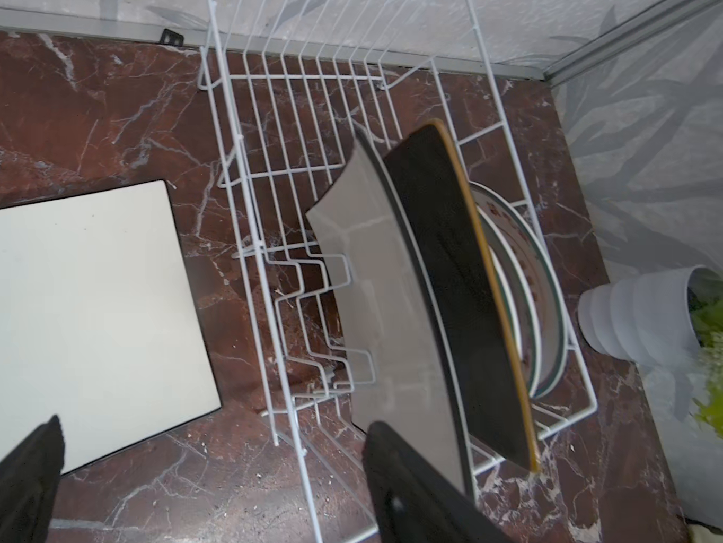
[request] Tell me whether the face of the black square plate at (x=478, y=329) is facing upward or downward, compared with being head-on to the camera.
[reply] Downward.
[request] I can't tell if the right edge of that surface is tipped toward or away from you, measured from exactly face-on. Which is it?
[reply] Toward me.
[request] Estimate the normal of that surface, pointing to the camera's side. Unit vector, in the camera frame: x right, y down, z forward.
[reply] (-0.92, 0.20, -0.34)
